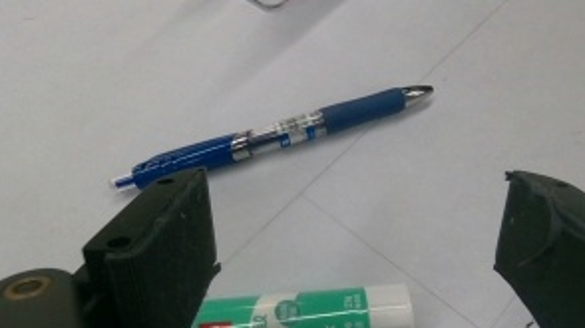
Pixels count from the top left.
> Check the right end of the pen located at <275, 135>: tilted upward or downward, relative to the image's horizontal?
Up
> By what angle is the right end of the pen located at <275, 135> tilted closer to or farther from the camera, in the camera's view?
Farther by 2°
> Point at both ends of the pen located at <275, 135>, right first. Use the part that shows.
<433, 92> and <111, 181>
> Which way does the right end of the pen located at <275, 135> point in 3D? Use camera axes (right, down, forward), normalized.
(0.96, -0.27, 0.05)
